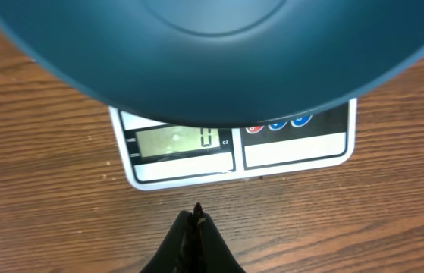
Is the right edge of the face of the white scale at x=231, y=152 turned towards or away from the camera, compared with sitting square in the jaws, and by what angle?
0°.

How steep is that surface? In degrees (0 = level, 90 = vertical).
7°.

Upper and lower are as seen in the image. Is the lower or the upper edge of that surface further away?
The lower edge.

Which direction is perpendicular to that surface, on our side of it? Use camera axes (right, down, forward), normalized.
(0.05, 0.31, -0.95)

